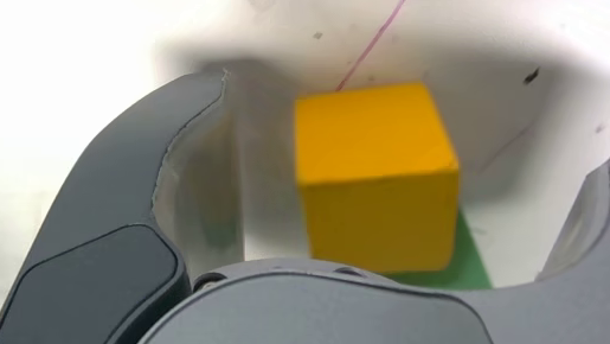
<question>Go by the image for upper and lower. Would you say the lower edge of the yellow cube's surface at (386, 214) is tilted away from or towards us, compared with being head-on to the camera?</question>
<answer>away from us</answer>
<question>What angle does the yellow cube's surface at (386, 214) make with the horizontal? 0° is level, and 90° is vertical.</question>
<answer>5 degrees</answer>
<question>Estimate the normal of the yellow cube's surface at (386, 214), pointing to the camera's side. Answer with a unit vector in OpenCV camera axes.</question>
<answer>x=0.06, y=0.61, z=-0.79</answer>
